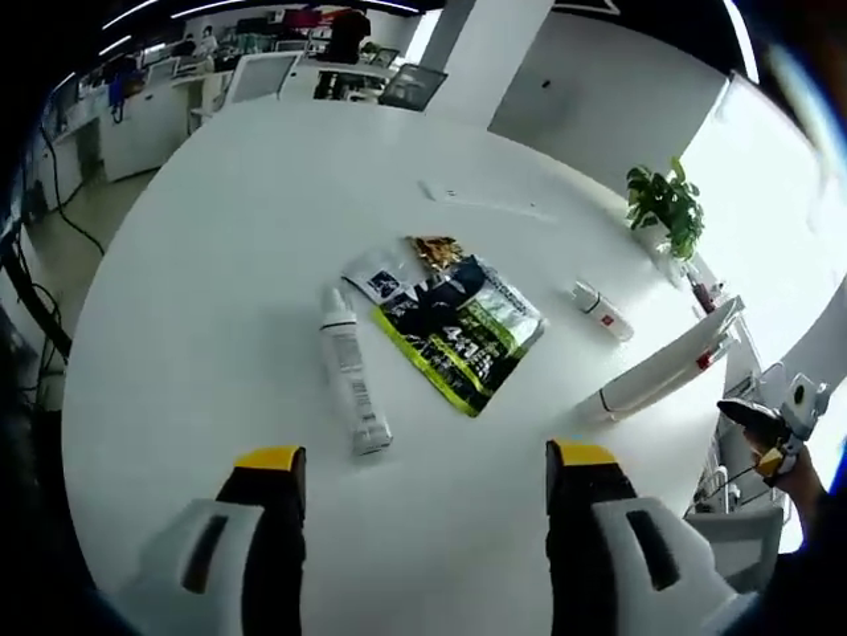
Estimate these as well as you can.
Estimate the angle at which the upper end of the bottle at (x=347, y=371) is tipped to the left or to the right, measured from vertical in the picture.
to the left by 14 deg

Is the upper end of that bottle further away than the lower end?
yes

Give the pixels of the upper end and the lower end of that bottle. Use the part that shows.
(x=330, y=288) and (x=371, y=452)

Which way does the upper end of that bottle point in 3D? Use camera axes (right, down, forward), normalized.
[-0.34, -0.80, 0.50]

